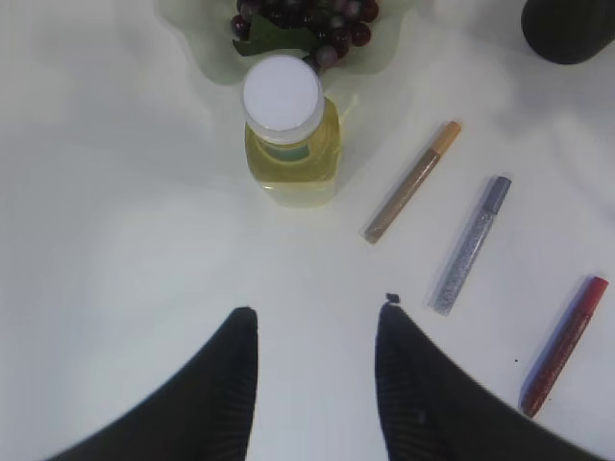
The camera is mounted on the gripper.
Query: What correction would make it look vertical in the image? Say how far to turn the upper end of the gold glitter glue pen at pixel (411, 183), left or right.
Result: Turn it 37° left.
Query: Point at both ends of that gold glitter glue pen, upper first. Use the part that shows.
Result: (457, 122) and (367, 241)
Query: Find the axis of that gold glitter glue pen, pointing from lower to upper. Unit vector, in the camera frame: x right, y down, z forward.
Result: (0.61, -0.79, 0.03)
